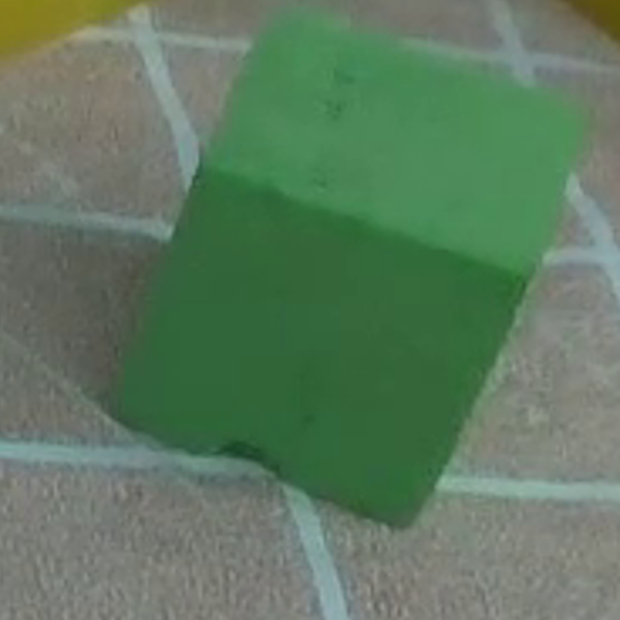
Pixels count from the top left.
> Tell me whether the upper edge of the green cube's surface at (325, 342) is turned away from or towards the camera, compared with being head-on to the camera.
Towards.
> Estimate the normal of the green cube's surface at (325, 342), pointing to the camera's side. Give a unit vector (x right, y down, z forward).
x=-0.16, y=0.52, z=-0.84
